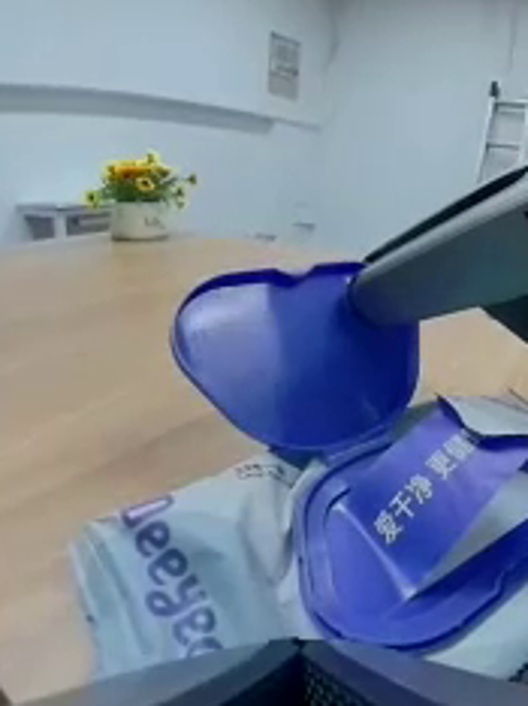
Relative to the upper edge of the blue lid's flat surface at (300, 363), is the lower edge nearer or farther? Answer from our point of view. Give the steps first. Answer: Normal (right, down, forward): [0.12, -0.41, -0.90]
Result: Nearer.
